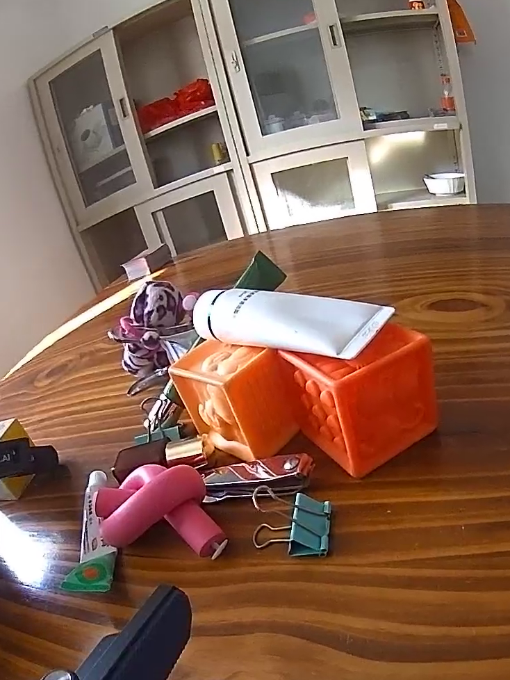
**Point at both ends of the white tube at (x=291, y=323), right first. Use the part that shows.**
(x=389, y=339) and (x=193, y=312)

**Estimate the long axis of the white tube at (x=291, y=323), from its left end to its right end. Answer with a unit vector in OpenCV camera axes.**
[0.81, 0.13, -0.57]

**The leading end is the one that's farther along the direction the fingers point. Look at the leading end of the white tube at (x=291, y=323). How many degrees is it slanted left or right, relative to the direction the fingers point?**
Left by 70 deg

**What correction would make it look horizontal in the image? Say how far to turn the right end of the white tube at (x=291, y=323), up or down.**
Turn it up by 8 deg

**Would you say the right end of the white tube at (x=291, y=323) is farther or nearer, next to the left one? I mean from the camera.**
Nearer

